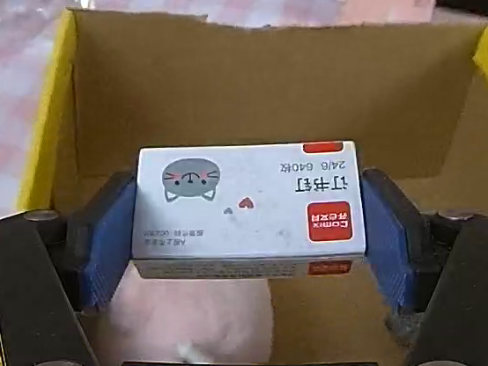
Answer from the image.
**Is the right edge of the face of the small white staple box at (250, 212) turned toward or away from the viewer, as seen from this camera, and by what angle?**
toward the viewer by 3°

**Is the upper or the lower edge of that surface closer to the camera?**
the lower edge

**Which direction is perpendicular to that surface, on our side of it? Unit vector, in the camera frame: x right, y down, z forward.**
(-0.05, -0.43, -0.90)

